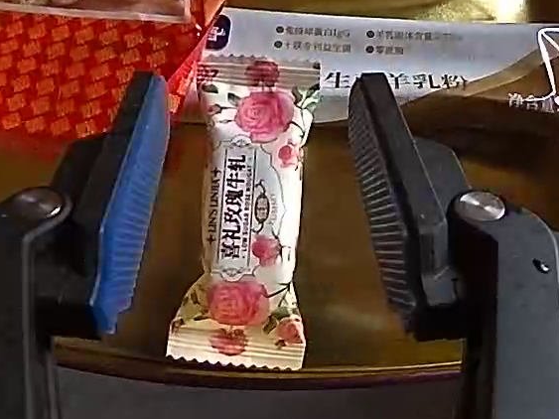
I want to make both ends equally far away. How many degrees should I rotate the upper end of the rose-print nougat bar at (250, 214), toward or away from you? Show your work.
Ends: upper (262, 57); lower (236, 368)
Axis, lower to upper (right, down, forward): (0.06, -0.99, 0.13)
Result: Turn it toward me by 8°.
